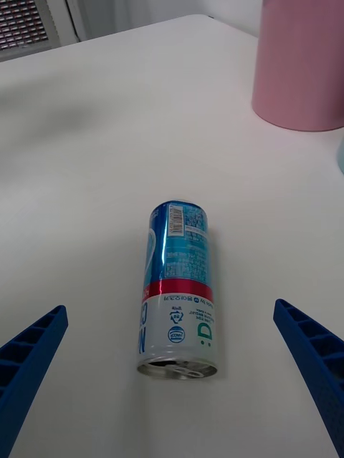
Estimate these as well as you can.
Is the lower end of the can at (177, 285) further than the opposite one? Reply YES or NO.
NO

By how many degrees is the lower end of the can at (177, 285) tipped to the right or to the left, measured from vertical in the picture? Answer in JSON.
{"direction": "right", "degrees": 1}

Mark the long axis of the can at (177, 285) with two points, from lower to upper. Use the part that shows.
(179, 378) and (176, 200)

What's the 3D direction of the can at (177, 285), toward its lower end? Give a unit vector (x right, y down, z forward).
(0.00, 0.78, -0.62)

